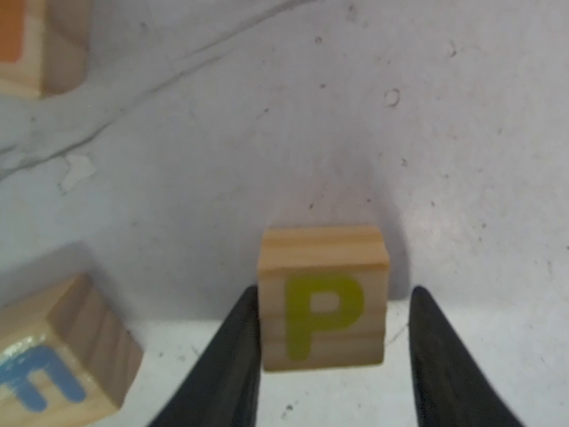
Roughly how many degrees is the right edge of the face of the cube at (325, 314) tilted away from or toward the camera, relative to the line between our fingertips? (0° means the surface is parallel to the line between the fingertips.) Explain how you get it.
Normal (right, down, forward): [-0.06, 0.49, -0.87]
Line between the fingertips: [0.99, 0.02, -0.15]
Result: away by 5°

